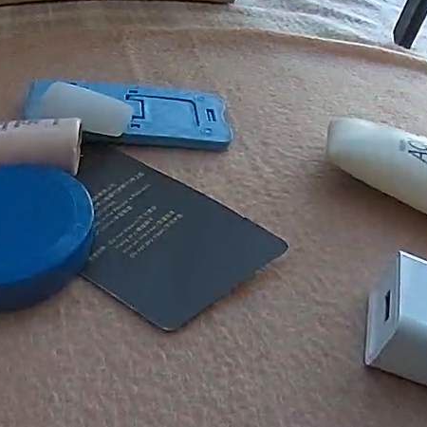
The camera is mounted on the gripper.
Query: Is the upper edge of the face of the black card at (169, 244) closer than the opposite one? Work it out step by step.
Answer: Normal (right, down, forward): x=0.12, y=-0.71, z=-0.69
Result: No.
